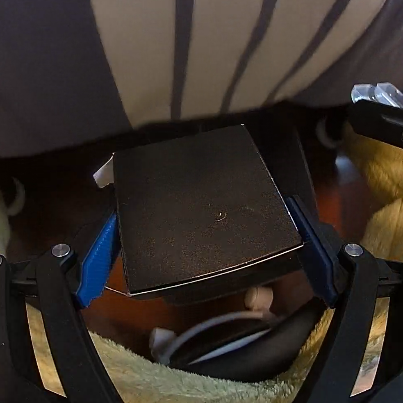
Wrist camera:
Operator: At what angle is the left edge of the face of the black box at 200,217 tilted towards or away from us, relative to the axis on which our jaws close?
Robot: 3 degrees away
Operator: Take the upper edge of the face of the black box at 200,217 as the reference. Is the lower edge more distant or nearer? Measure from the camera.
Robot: nearer
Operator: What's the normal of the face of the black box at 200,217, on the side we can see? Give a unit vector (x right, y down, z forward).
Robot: (-0.06, -0.44, -0.90)
